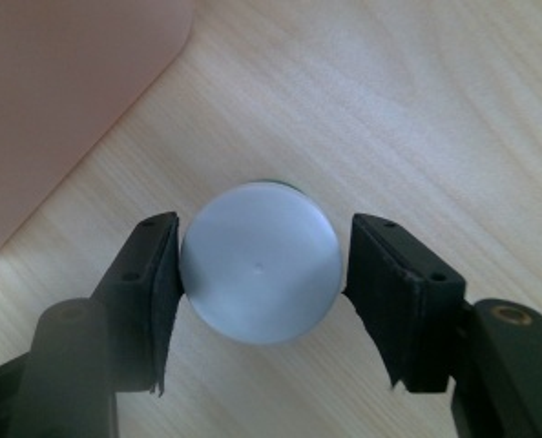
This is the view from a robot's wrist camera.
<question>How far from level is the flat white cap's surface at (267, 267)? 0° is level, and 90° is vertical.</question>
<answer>2 degrees</answer>
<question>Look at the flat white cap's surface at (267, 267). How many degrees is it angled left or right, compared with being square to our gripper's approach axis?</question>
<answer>7 degrees left</answer>
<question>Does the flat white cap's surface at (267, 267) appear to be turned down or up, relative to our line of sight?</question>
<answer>down</answer>
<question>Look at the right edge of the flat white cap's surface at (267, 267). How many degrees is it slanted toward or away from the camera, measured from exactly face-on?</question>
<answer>1 degree toward the camera</answer>
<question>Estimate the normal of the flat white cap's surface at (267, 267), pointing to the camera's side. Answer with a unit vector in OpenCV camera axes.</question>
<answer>x=-0.01, y=0.11, z=-0.99</answer>
